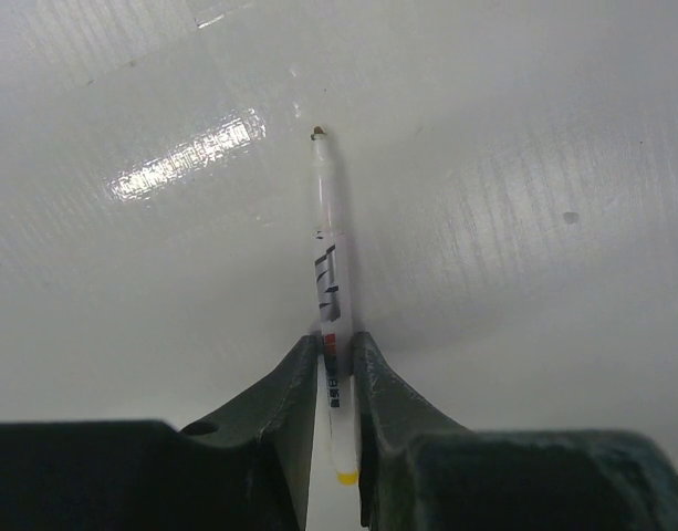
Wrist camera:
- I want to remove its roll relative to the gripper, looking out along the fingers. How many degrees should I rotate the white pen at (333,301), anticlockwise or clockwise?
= Turn it 4° clockwise.
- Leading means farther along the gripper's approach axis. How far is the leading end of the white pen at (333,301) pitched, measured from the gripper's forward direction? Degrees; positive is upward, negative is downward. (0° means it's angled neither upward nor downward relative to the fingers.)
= 62
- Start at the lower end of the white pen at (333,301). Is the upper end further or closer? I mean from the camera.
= Closer.
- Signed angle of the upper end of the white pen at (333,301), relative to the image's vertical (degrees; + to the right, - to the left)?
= -5
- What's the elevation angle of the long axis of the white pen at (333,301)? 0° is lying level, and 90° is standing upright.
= 5°.
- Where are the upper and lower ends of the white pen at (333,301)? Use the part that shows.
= (320,127) and (348,484)
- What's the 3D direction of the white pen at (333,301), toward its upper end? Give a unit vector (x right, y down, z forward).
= (-0.07, -0.94, -0.33)
